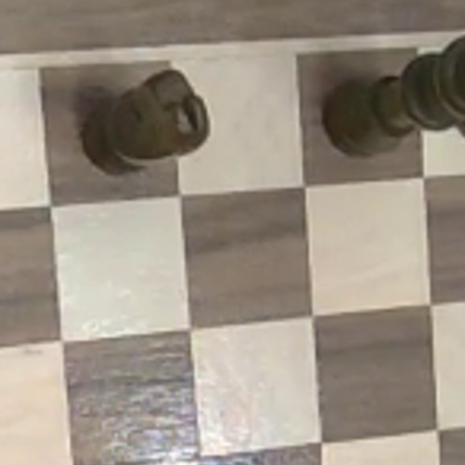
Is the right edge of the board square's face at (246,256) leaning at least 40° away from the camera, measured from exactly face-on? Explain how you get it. Normal (right, down, forward): x=0.44, y=-0.09, z=-0.89
Result: No
